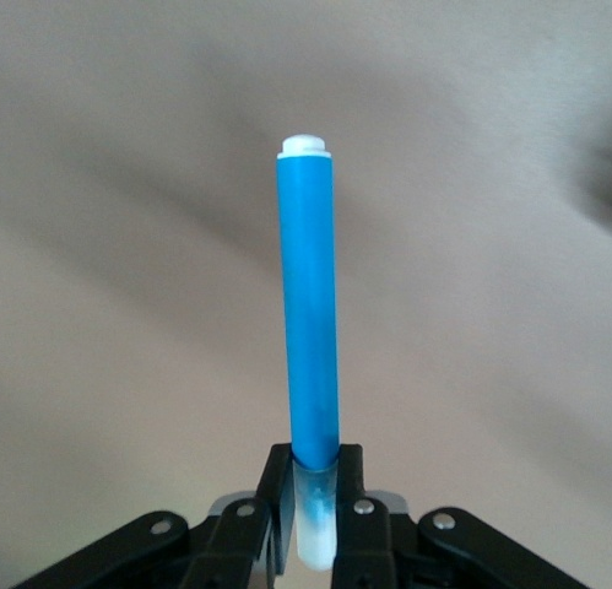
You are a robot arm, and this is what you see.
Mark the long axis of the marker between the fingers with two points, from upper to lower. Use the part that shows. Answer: (305, 135) and (318, 569)
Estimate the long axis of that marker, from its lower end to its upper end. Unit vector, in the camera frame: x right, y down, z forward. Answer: [-0.03, -0.98, -0.20]
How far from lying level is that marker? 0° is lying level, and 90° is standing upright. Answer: 11°.
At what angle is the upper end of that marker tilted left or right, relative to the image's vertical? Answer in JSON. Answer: {"direction": "left", "degrees": 2}
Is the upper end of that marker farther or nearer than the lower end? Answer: Nearer.
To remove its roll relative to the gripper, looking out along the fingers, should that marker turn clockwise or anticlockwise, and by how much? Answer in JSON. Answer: {"turn": "none", "degrees": 0}
